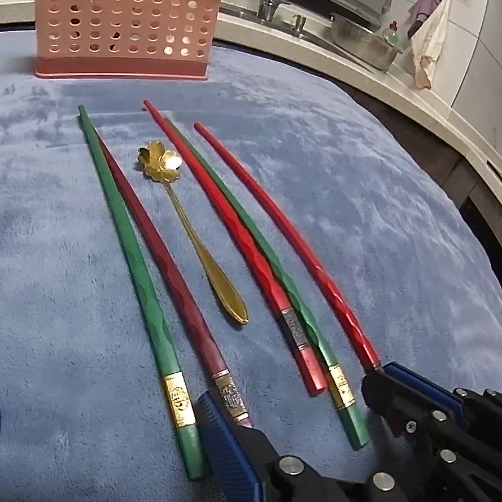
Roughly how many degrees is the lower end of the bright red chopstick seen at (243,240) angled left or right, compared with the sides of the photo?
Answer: 31 deg right
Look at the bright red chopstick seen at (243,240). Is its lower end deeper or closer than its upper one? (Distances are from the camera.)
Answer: Closer
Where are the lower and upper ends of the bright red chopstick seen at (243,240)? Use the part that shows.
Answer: (319,393) and (144,100)
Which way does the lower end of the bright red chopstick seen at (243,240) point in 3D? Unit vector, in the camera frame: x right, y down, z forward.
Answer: [0.45, 0.75, -0.49]
